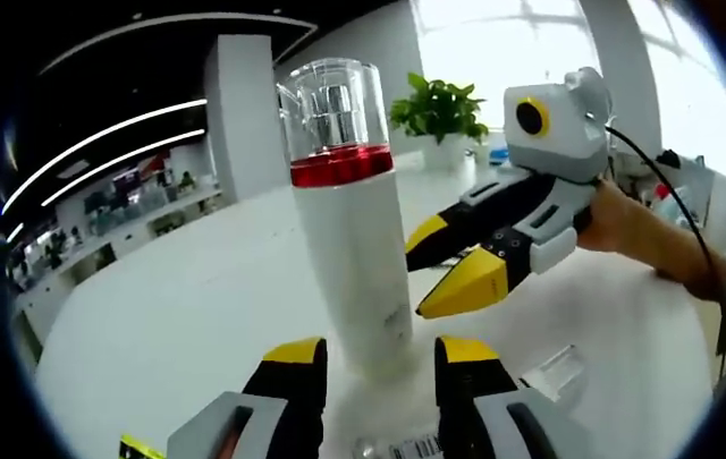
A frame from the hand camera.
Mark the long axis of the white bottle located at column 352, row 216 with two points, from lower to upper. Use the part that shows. column 381, row 374 and column 329, row 58
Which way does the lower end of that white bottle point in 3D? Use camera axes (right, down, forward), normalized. x=0.15, y=0.94, z=0.31
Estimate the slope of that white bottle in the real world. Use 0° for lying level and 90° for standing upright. 87 deg
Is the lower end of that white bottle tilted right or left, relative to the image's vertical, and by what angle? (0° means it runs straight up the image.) Right by 9 deg
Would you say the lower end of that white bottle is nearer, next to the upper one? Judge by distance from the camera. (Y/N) N
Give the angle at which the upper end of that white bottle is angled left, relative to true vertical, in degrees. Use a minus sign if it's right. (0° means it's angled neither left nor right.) 0
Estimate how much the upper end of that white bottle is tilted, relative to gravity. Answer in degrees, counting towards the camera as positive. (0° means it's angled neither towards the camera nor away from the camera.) -3
